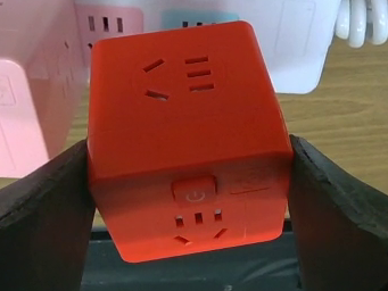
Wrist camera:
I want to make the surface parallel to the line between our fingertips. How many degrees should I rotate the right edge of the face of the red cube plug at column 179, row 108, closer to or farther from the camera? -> Turn it 1° farther from the camera
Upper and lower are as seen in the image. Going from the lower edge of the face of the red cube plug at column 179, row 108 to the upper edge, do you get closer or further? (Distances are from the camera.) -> Further
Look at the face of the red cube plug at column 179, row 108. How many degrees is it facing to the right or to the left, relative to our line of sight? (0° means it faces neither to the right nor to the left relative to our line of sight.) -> 6° left
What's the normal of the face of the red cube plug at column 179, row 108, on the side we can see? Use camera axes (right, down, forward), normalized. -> [-0.05, -0.56, -0.83]
